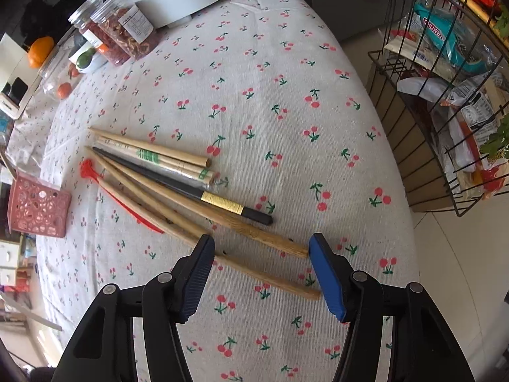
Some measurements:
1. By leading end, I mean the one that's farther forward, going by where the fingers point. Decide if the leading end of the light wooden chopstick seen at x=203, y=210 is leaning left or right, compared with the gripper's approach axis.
left
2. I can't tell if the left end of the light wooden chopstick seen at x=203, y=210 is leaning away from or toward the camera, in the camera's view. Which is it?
away from the camera
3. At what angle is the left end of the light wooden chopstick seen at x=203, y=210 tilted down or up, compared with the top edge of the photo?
up by 25 deg
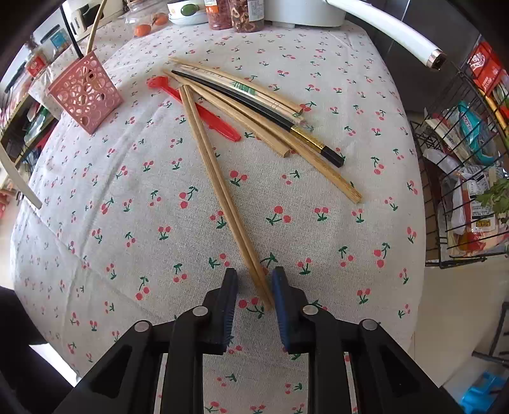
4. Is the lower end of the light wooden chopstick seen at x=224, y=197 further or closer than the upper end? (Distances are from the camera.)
closer
